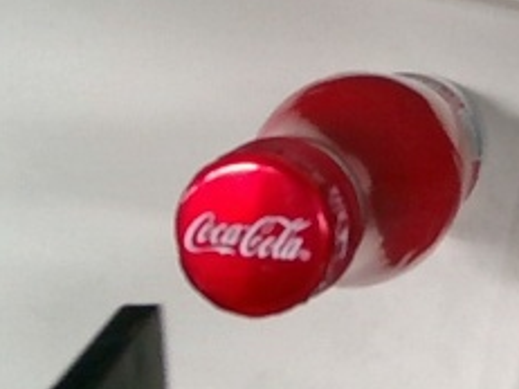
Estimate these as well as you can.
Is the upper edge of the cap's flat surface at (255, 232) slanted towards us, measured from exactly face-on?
Yes.
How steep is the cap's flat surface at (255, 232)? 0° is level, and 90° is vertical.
4°.
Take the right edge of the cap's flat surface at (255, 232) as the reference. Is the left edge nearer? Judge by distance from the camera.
No.
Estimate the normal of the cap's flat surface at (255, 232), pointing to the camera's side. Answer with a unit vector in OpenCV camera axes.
(-0.23, 0.16, -0.96)
